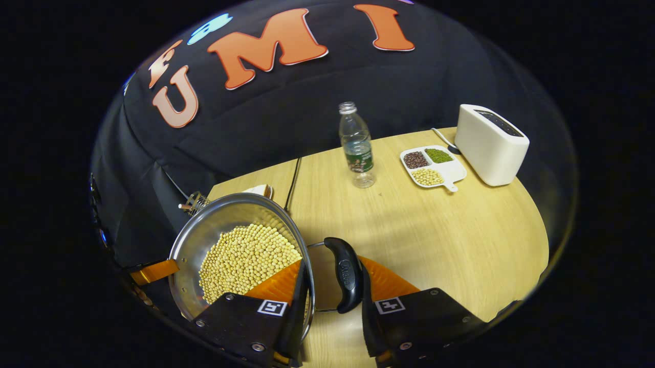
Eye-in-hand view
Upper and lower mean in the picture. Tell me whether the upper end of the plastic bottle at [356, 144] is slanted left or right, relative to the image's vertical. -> Left.
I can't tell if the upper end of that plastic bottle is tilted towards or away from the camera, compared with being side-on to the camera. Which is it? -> Towards the camera.
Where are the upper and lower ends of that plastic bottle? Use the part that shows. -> [347, 101] and [363, 187]
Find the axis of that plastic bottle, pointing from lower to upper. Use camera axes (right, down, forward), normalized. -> (-0.23, -0.79, -0.56)
